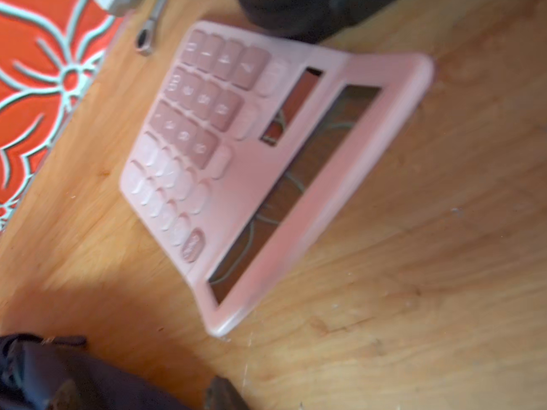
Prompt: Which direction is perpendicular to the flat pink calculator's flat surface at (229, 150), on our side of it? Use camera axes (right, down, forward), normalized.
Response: x=-0.45, y=-0.20, z=-0.87

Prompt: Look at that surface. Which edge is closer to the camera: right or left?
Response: The right edge.

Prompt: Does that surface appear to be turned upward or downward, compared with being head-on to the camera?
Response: Upward.

